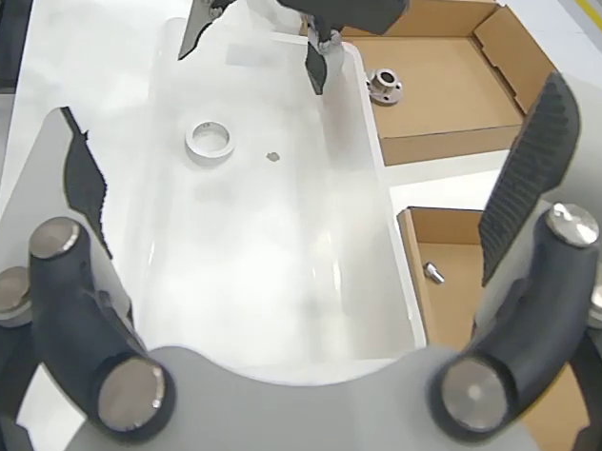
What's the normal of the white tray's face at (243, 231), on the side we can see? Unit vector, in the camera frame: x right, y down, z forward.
[0.27, -0.35, -0.90]
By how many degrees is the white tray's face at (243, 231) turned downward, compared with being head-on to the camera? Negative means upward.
-20
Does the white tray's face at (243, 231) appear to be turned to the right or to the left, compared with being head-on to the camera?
Right.
